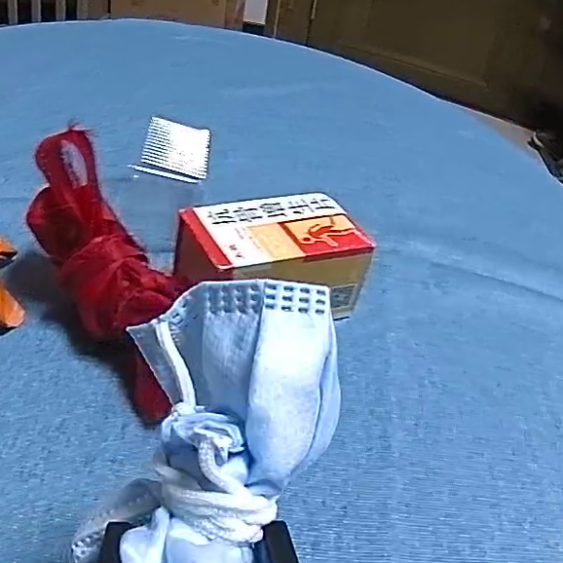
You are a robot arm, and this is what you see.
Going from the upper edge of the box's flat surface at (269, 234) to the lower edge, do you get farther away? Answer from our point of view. No
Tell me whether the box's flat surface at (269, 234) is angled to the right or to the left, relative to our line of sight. Right
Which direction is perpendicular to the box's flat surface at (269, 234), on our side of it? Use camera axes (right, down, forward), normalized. (0.19, -0.75, -0.63)
